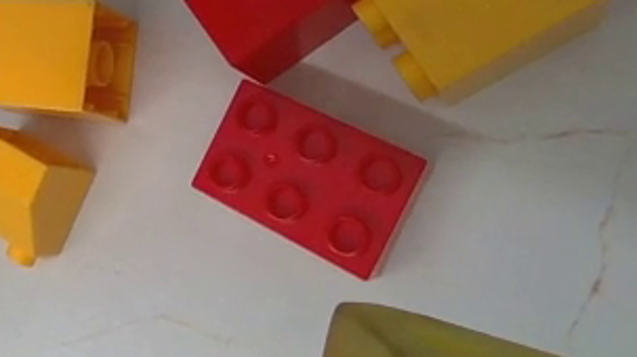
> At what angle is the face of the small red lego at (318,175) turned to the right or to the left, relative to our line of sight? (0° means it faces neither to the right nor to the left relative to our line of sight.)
10° left
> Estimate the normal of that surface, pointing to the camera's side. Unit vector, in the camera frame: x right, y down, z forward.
x=-0.17, y=-0.09, z=-0.98
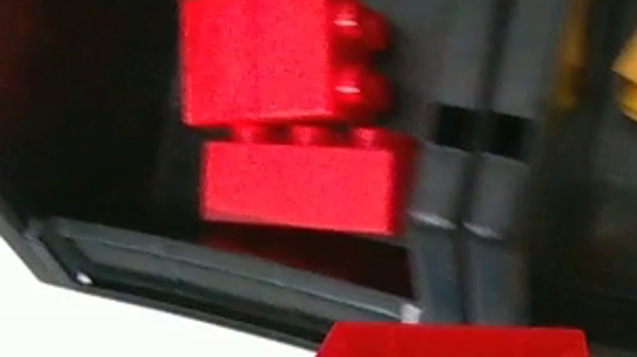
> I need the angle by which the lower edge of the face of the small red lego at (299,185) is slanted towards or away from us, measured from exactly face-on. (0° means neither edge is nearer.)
2° towards
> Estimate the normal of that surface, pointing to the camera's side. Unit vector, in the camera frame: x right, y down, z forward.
x=-0.42, y=-0.04, z=-0.91
